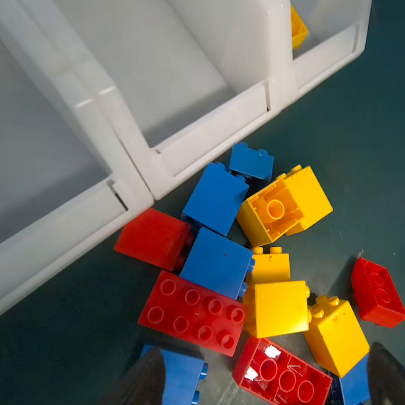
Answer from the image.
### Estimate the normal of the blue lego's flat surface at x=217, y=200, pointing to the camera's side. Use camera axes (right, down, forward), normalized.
x=0.11, y=-0.18, z=-0.98

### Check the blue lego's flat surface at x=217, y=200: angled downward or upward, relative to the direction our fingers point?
up

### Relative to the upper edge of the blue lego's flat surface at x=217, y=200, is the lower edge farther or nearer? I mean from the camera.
nearer

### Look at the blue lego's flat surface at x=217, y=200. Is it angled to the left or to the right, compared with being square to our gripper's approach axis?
right

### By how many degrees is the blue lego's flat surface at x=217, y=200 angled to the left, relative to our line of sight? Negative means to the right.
-10

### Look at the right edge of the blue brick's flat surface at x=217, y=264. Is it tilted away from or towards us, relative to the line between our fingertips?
away

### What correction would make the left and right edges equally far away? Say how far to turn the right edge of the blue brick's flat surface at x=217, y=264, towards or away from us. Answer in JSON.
{"turn": "towards", "degrees": 8}

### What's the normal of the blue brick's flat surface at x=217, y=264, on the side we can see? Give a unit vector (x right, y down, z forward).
x=0.08, y=-0.18, z=-0.98

